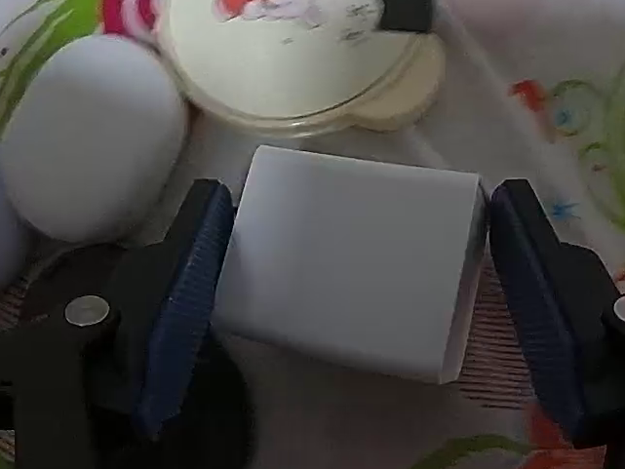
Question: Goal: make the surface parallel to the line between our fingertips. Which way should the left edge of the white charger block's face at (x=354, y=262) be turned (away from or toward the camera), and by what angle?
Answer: Turn it toward the camera by 14°.

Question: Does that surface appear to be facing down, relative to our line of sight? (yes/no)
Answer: No.

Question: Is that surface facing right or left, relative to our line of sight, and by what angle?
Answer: Left by 14°.

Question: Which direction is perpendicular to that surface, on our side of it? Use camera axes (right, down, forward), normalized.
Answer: x=-0.30, y=-0.20, z=-0.93

